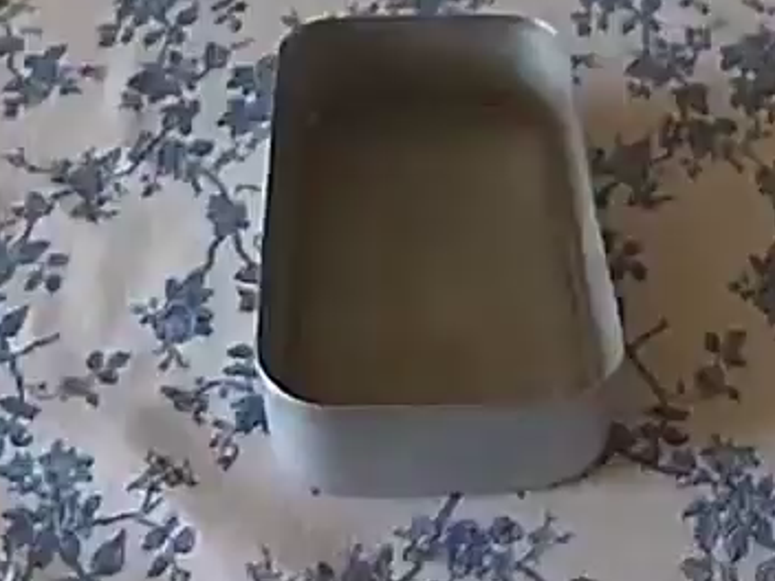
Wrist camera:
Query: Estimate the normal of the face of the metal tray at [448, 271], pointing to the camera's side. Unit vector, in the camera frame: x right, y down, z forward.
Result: [-0.03, -0.64, -0.77]
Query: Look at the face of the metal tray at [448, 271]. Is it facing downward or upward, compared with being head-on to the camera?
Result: up
